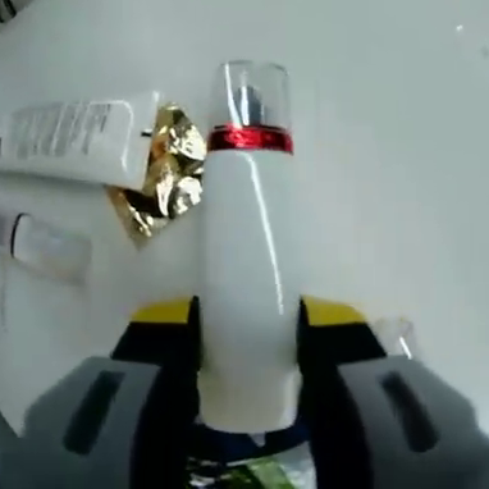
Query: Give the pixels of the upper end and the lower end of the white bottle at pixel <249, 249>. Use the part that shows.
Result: <251, 62> and <247, 433>
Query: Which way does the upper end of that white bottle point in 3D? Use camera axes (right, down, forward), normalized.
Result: x=0.02, y=-1.00, z=0.09
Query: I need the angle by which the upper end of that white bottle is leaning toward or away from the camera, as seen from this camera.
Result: 7 degrees away from the camera
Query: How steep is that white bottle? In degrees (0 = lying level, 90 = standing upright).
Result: 2 degrees
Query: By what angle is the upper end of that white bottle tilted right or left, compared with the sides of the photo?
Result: 1 degree right
